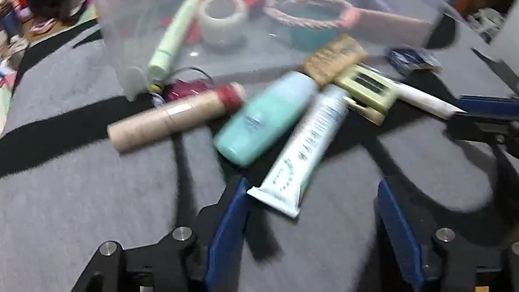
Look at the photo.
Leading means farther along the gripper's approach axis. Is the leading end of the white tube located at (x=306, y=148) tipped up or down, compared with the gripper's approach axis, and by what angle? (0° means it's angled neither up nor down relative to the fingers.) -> Up by 33°
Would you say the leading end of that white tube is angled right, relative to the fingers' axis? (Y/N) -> Y
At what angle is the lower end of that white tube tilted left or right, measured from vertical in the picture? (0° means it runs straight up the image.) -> Left by 30°
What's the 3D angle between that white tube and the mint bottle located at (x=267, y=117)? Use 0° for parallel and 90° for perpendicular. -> 9°
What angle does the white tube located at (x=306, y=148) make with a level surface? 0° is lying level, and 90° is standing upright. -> 4°
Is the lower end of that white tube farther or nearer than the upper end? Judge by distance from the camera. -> Nearer
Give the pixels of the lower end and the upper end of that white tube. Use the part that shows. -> (x=271, y=208) and (x=341, y=88)
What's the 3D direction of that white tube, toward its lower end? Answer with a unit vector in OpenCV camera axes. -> x=-0.53, y=0.74, z=-0.42
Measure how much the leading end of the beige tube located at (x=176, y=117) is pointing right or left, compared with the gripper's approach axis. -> Right by 59°
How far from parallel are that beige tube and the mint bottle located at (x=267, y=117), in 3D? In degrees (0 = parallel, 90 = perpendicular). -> 24°
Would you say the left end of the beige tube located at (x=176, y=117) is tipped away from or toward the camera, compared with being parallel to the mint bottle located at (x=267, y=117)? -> Away from the camera
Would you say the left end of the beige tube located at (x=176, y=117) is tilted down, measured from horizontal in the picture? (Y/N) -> Y
